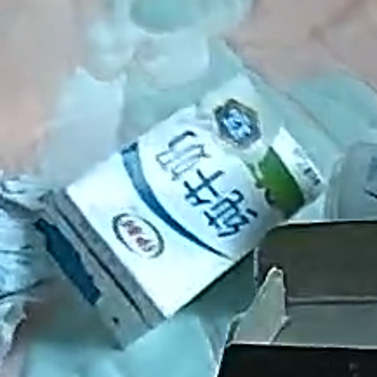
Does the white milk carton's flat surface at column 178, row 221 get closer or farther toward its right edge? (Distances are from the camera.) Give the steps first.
Normal (right, down, forward): [0.44, -0.42, -0.79]
Result: Farther
